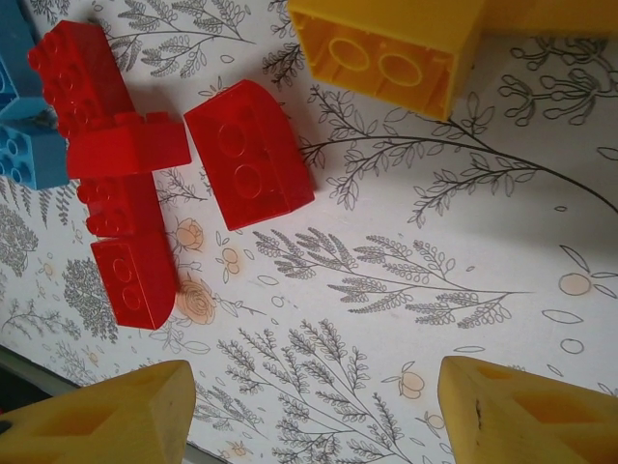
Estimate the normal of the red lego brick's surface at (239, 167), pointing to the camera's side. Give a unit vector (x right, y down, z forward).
(-0.39, 0.25, -0.88)
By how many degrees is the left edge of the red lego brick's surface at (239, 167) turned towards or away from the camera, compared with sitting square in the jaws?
Away by 23°.
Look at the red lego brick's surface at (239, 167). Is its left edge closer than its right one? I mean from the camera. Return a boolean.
False
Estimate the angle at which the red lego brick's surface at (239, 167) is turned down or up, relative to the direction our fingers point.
Up by 10°.
